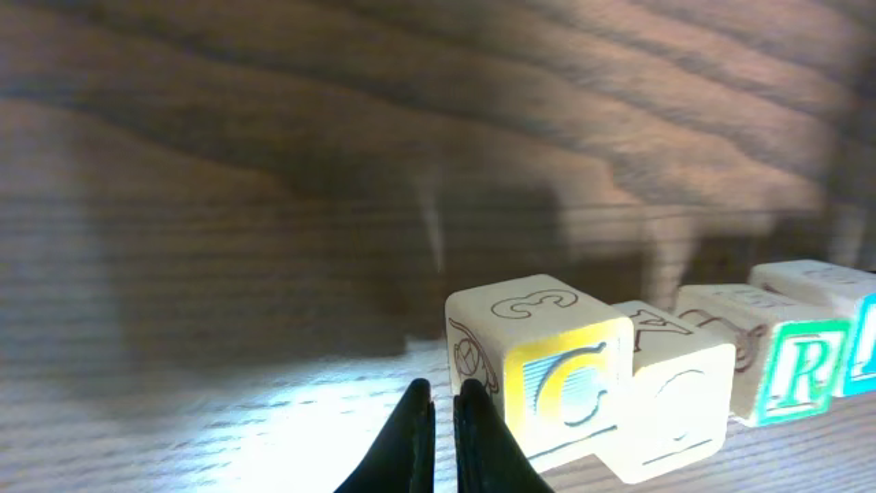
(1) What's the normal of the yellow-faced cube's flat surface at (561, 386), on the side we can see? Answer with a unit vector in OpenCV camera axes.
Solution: [0.31, 0.17, -0.94]
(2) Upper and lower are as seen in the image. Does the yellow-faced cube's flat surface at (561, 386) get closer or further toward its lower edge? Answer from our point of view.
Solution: Further
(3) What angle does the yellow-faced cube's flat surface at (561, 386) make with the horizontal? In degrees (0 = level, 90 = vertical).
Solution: 4°
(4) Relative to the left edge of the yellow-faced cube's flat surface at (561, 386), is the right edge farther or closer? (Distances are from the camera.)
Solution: Farther
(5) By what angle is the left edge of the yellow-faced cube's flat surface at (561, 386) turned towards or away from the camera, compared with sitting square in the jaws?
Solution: 18° towards
